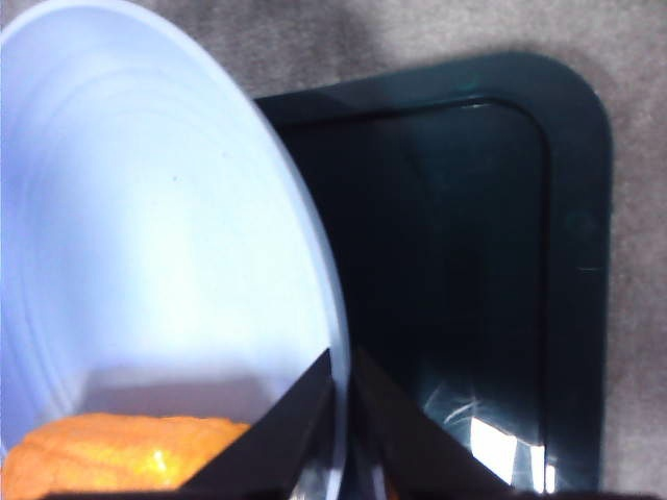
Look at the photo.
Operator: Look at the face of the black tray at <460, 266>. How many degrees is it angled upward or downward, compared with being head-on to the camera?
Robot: Downward by 5 degrees.
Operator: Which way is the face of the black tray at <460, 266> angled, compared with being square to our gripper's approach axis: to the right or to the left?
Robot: To the left.
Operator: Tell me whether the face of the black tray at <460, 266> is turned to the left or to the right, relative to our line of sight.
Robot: To the left.
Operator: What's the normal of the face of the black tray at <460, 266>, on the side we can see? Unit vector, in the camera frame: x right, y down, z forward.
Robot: x=-0.55, y=0.06, z=-0.84
